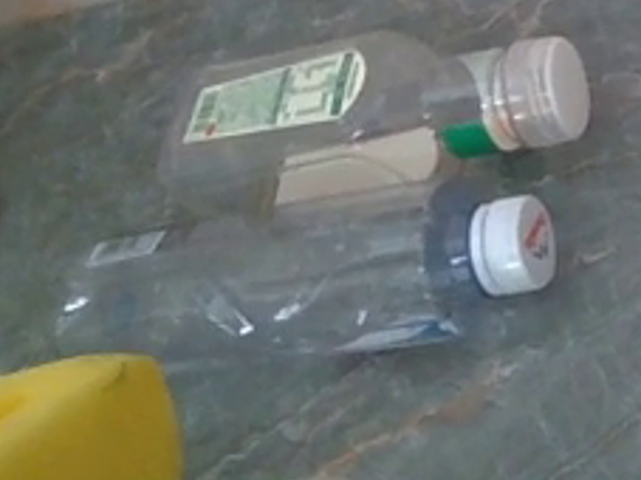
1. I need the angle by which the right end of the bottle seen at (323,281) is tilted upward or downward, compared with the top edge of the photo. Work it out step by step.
Ends: right (554,247); left (57,321)
Result: 9° upward
